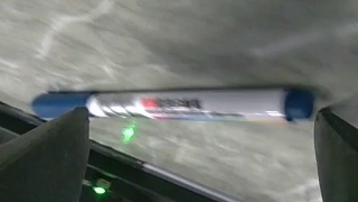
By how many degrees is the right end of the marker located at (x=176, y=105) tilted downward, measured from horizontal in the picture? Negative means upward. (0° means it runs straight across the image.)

1

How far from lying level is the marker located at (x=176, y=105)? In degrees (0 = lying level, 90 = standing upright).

1°

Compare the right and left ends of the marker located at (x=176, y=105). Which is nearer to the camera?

right

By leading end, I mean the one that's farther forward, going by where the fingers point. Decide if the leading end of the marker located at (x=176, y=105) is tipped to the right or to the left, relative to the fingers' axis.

left

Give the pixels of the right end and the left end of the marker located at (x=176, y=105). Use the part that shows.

(x=315, y=107) and (x=32, y=102)

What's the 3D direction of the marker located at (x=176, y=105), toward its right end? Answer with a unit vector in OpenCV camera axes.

x=0.75, y=0.01, z=-0.66

